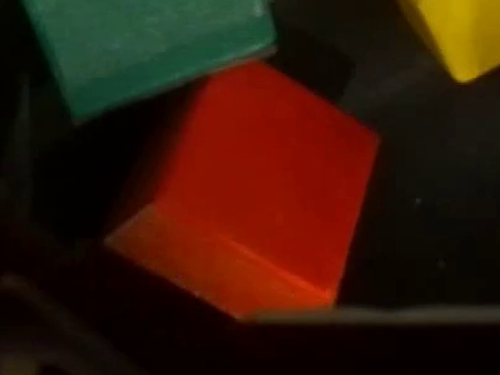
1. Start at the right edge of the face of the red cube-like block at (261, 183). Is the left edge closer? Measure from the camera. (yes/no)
Yes
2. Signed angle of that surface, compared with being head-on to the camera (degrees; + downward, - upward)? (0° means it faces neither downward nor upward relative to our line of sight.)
-22
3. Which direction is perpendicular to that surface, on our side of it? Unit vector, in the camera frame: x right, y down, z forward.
x=0.48, y=-0.32, z=-0.81
